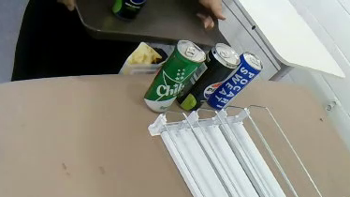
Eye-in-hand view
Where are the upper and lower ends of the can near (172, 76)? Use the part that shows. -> (195, 44) and (151, 109)
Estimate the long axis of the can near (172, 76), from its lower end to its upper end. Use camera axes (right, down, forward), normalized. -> (0.45, -0.66, -0.60)
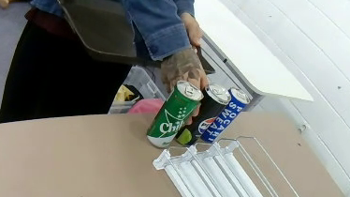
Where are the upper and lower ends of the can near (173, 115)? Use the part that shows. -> (192, 85) and (154, 145)
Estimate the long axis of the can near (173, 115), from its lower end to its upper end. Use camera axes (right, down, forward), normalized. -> (0.46, -0.75, -0.48)
